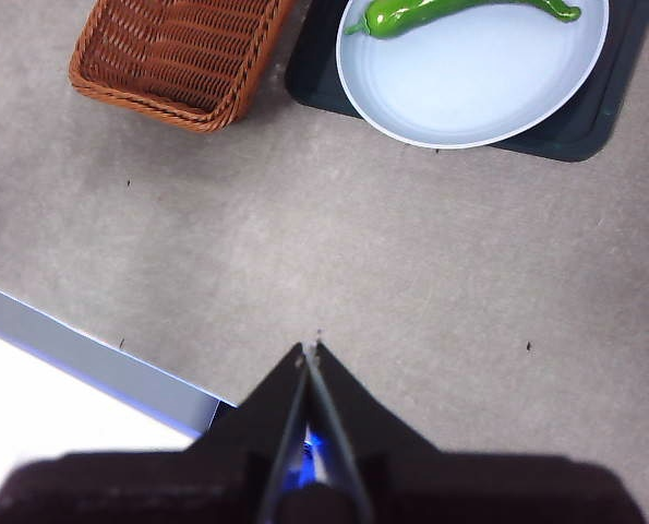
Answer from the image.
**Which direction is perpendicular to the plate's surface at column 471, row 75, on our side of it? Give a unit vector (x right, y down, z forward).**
[-0.31, -0.19, -0.93]

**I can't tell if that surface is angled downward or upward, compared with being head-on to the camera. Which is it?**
Up.

